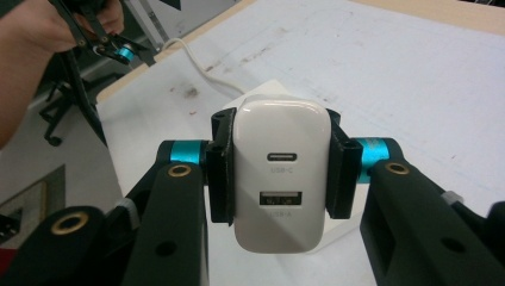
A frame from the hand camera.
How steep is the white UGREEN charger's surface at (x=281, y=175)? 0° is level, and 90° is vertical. 53°
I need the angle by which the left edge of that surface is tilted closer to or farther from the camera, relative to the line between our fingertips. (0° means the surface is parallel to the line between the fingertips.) farther from the camera by 3°
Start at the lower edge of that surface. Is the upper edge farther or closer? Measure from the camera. closer
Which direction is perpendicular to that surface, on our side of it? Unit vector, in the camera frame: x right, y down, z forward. x=-0.04, y=0.22, z=-0.97
